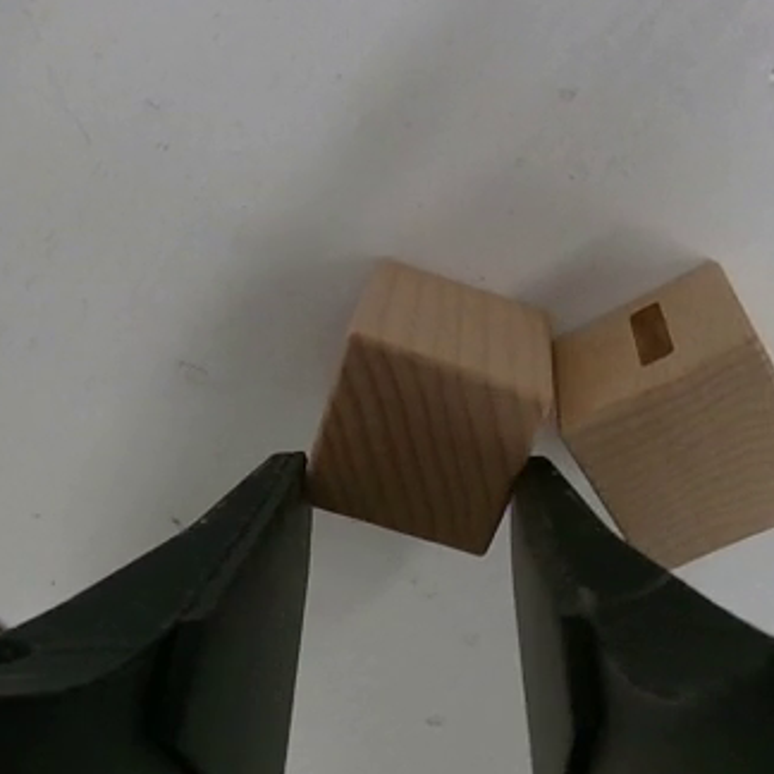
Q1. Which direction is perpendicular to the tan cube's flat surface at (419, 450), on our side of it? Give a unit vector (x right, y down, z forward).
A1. x=-0.15, y=0.46, z=-0.88

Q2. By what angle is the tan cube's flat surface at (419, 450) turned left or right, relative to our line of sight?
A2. Left by 8 degrees.

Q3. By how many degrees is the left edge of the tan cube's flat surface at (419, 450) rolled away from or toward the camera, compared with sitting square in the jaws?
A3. Away by 5 degrees.

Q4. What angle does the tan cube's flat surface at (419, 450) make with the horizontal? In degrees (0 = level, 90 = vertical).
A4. 1 degree.

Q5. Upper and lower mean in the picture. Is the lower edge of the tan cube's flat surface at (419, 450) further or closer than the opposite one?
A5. Further.

